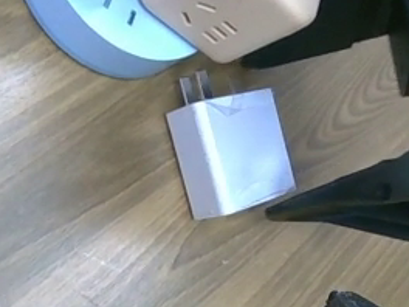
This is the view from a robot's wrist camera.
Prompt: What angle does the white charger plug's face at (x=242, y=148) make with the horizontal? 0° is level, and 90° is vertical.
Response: 2 degrees.

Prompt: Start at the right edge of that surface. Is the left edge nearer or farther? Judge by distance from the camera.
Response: Nearer.

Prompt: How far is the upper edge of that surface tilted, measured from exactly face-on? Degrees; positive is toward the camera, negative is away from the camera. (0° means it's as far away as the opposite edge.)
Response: -14

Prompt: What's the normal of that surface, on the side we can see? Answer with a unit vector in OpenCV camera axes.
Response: x=0.60, y=-0.18, z=-0.78

